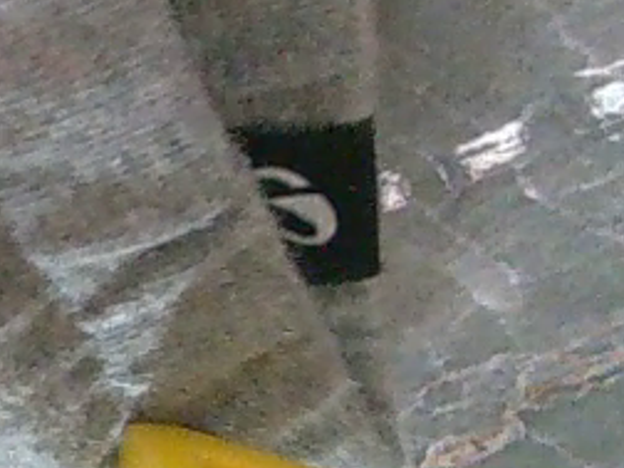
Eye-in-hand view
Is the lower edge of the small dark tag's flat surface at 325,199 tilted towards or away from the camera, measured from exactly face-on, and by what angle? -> away from the camera by 26 degrees
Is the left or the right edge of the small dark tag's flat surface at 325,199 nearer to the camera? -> the left edge
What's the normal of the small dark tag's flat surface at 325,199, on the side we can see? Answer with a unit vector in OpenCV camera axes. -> [0.20, 0.46, -0.87]
